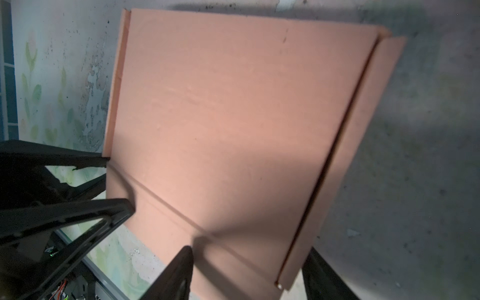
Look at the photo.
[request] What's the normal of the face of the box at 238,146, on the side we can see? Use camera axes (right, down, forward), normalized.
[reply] (-0.47, 0.02, -0.88)
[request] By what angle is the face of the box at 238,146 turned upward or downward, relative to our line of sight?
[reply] 0 degrees
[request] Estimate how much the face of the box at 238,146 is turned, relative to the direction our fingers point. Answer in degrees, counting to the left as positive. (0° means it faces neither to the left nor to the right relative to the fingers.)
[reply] 29
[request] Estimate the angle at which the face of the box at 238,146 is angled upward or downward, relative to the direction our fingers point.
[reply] 24 degrees upward
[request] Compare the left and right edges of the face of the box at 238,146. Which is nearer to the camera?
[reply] The right edge
